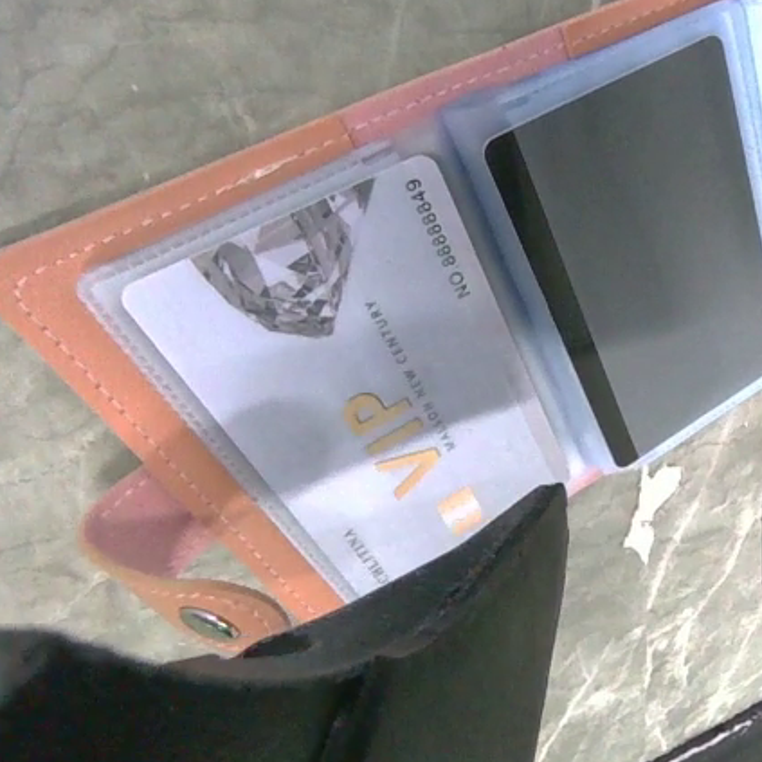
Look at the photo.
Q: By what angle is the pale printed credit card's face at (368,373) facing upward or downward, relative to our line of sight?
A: 25 degrees downward
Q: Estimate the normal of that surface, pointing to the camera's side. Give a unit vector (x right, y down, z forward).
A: (0.26, 0.41, -0.87)
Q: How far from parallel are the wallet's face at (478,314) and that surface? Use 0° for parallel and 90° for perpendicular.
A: 1 degree
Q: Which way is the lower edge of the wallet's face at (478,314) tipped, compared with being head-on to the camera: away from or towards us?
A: Away from us
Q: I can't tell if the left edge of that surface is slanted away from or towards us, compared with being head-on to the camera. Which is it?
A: Towards us
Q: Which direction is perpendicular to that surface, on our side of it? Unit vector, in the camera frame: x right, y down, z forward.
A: (0.24, 0.42, -0.87)
